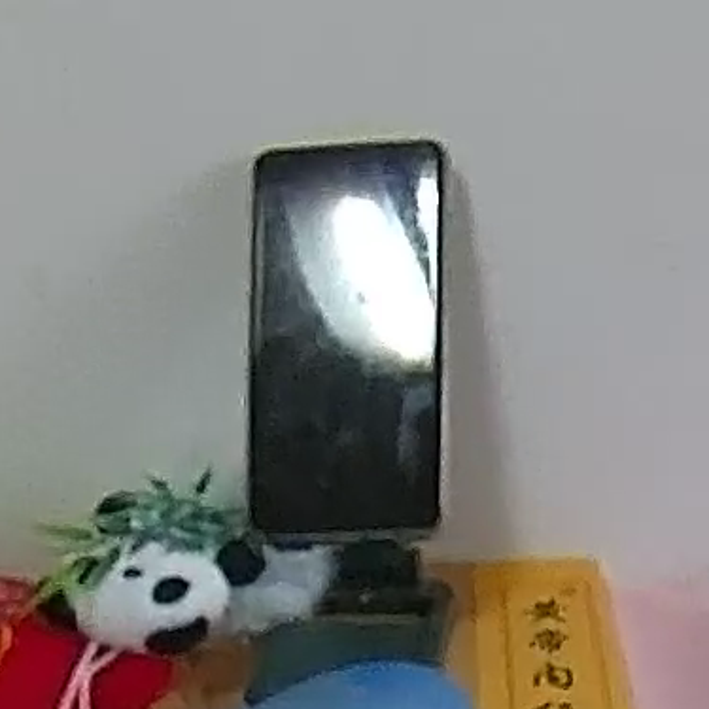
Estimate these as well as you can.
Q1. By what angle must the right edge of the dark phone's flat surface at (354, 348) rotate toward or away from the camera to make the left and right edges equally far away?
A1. Turn it 6 degrees away from the camera

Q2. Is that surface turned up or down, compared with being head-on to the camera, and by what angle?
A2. 12 degrees up

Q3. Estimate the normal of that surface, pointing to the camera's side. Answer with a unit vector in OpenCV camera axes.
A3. [-0.10, -0.20, -0.97]

